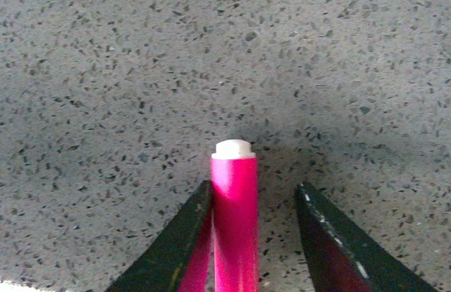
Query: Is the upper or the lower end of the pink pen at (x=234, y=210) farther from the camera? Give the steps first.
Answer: Ends: upper (x=235, y=139); lower (x=234, y=291)
Axis, lower to upper (right, down, forward): x=0.01, y=-1.00, z=-0.07
Result: The lower end
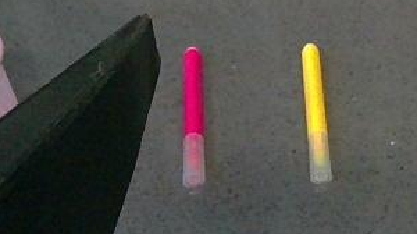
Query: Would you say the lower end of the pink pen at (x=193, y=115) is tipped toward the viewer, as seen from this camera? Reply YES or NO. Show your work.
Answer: Ends: lower (x=194, y=187); upper (x=193, y=47)
Axis, upper to lower (right, down, forward): x=0.06, y=0.78, z=-0.62
Result: YES
